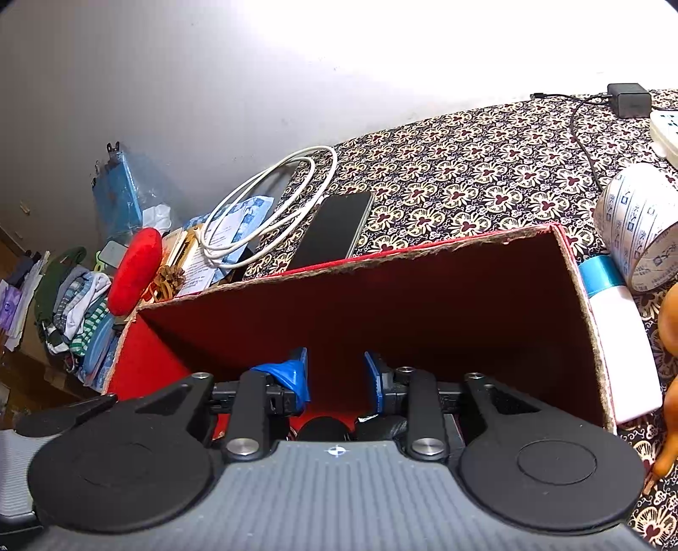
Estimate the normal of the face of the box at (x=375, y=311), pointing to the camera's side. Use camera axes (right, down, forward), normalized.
[-0.23, 0.69, -0.69]
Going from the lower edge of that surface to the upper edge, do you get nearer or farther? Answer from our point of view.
nearer
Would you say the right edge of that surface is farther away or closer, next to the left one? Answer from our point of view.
closer
